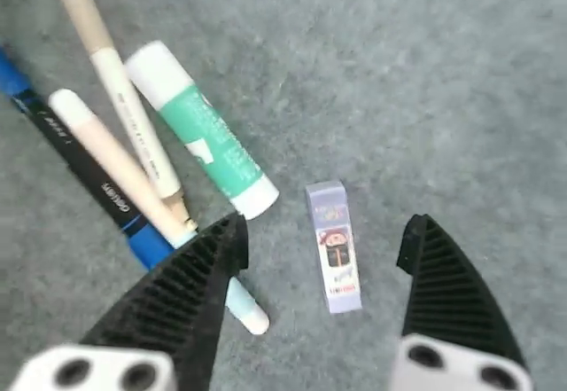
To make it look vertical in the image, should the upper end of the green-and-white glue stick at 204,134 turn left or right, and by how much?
Turn it 38 degrees right
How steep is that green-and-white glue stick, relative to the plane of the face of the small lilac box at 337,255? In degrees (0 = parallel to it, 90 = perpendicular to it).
4 degrees
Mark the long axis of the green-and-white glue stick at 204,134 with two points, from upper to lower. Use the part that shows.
139,49 and 263,211
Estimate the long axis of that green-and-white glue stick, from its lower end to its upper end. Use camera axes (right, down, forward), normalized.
[-0.59, -0.78, -0.21]
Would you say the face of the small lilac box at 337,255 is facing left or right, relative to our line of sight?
Right
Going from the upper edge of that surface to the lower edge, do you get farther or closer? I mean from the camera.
Farther
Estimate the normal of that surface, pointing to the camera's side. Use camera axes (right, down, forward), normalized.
[0.08, 0.28, -0.96]
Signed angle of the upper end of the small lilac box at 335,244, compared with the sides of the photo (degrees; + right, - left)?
-8
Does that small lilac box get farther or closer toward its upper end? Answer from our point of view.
Closer
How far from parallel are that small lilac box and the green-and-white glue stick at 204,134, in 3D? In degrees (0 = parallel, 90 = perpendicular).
27 degrees
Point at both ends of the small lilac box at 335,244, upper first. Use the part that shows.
326,181 and 344,312
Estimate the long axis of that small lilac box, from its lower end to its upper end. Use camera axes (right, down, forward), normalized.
[-0.16, -0.95, -0.28]
